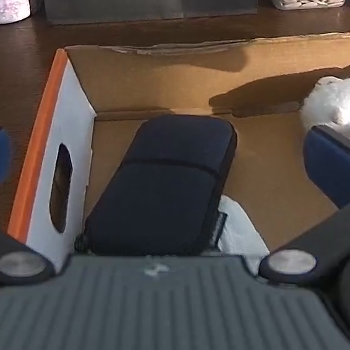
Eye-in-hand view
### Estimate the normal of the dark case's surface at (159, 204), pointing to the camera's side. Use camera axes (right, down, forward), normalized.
[-0.05, -0.72, -0.70]

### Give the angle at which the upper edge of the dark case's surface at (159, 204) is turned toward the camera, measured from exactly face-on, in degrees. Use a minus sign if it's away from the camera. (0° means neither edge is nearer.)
-42

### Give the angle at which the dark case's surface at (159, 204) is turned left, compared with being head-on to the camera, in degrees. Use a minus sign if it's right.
5

